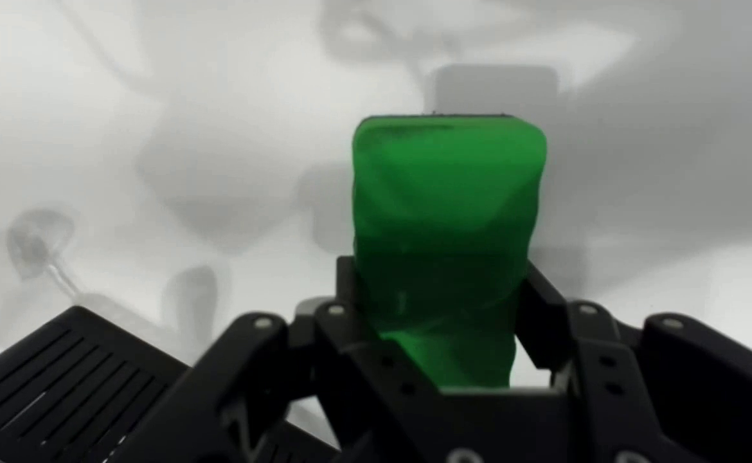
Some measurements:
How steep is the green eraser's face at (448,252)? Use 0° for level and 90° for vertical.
8 degrees
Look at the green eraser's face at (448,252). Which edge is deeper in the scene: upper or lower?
the lower edge
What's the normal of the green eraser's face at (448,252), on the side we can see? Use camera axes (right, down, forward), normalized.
x=0.02, y=0.36, z=-0.93
